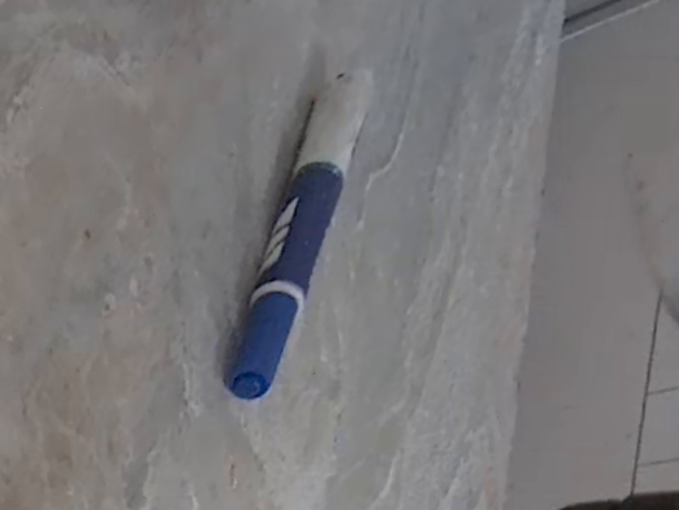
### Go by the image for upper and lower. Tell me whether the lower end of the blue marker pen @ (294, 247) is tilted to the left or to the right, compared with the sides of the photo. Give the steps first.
Ends: lower (242, 399); upper (354, 71)
Result: Left

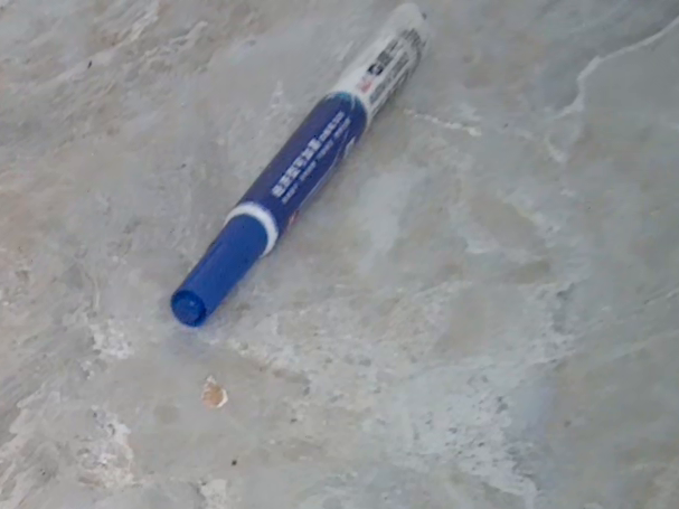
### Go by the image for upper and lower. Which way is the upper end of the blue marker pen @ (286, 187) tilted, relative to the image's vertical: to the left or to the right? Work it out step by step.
Ends: upper (425, 11); lower (180, 323)
Result: Right

